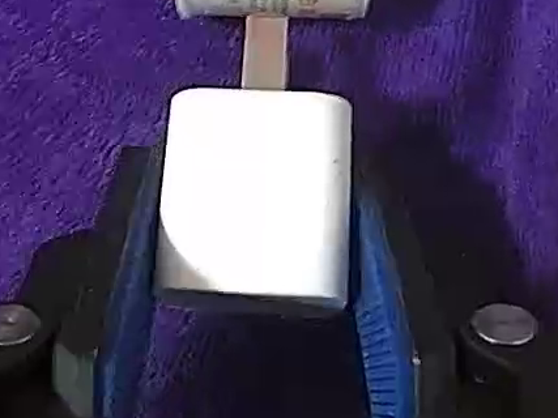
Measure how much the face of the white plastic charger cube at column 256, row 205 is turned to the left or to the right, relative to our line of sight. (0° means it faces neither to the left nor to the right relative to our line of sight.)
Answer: 3° to the left
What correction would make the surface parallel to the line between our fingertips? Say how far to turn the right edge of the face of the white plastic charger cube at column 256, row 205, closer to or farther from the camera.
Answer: Turn it 4° farther from the camera
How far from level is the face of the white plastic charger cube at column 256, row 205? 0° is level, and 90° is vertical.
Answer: 2°
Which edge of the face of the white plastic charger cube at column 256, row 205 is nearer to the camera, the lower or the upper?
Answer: The lower edge
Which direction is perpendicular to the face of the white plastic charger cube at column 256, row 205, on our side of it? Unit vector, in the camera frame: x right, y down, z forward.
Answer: x=-0.03, y=-0.22, z=-0.98
